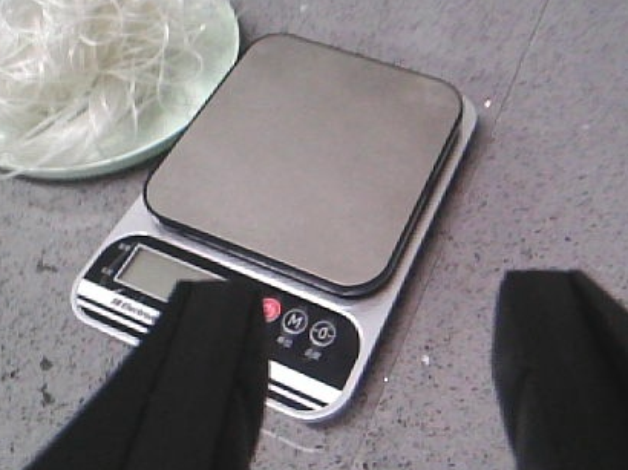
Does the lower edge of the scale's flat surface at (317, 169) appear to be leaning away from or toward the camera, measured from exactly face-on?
Toward.
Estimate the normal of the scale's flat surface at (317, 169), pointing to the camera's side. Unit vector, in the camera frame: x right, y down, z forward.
[-0.07, -0.50, -0.86]
